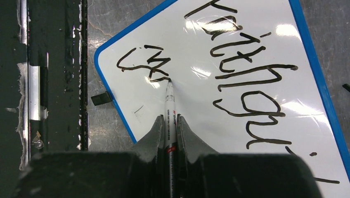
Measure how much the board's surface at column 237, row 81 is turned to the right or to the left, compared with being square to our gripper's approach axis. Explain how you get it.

Normal (right, down, forward): [-0.36, 0.30, -0.88]
Fingers: [0.00, -0.77, 0.63]
Result: 25 degrees left

